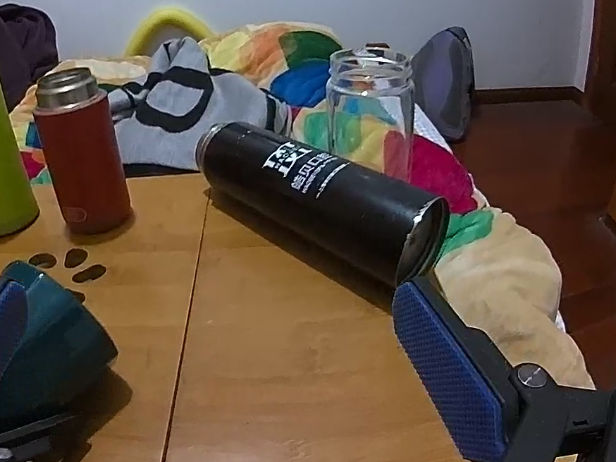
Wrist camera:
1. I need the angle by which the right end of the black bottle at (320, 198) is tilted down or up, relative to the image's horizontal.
26 deg down.
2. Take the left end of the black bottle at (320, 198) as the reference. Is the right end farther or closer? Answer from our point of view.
Closer.
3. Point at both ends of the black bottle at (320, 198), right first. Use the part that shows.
(439, 256) and (199, 140)
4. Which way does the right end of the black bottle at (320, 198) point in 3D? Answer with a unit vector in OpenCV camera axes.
[0.73, 0.41, -0.55]
